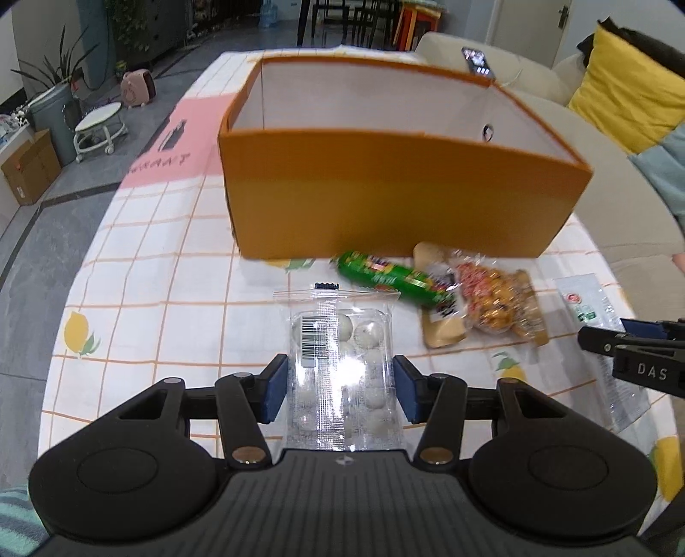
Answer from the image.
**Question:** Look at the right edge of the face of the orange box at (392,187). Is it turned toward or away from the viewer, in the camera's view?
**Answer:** Away from the viewer

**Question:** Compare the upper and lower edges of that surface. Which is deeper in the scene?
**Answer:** The lower edge

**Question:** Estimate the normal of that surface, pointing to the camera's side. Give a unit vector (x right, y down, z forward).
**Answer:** (0.09, 0.79, -0.61)

